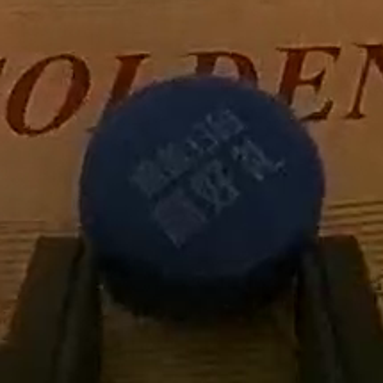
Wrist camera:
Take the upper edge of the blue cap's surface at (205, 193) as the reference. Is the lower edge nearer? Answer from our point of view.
Yep
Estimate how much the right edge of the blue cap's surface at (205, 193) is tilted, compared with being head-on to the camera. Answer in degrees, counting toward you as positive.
-2
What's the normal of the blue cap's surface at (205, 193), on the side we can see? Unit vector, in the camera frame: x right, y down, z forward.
x=0.02, y=-0.37, z=-0.93
